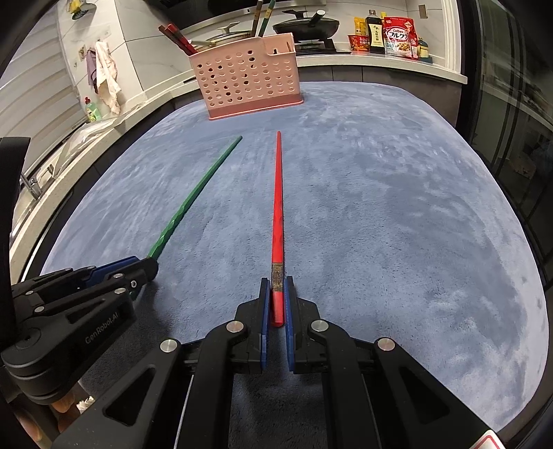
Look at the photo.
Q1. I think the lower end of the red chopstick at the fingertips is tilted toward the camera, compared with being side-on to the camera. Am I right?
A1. Yes

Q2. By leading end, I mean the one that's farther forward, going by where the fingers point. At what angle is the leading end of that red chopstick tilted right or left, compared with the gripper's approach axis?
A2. 1 deg right

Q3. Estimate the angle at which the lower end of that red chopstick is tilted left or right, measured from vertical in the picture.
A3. 1 deg left

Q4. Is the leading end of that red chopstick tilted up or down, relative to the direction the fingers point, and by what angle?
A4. 35 deg up

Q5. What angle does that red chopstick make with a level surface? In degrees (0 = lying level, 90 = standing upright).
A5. 1 deg

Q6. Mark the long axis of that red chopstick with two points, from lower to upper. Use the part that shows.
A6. (277, 326) and (279, 131)

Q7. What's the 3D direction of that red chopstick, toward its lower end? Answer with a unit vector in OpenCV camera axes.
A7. x=-0.01, y=0.74, z=-0.67

